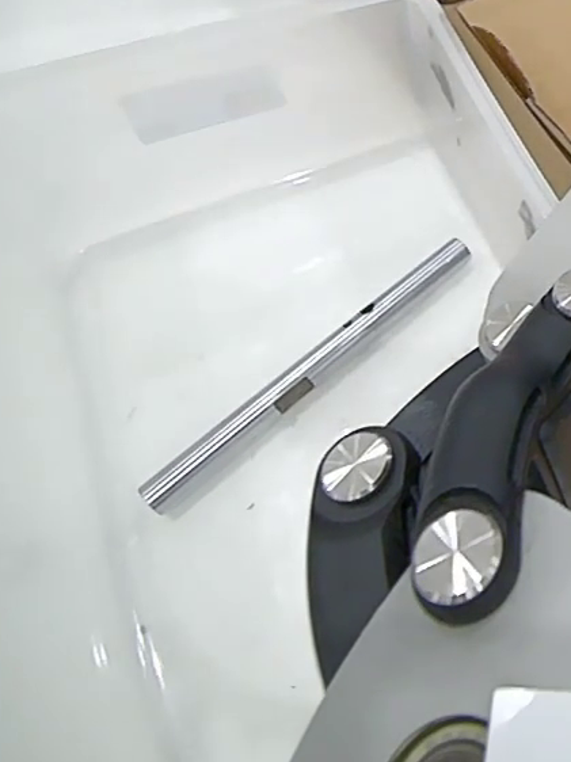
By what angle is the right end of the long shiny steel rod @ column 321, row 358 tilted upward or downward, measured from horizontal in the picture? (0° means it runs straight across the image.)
Up by 39 degrees.
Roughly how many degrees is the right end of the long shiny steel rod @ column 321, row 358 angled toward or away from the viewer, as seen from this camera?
Toward by 3 degrees.
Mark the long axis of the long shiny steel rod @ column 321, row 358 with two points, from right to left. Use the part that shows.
column 465, row 244 and column 144, row 500
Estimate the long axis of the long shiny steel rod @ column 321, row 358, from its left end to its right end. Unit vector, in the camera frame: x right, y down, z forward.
[0.76, -0.64, -0.10]
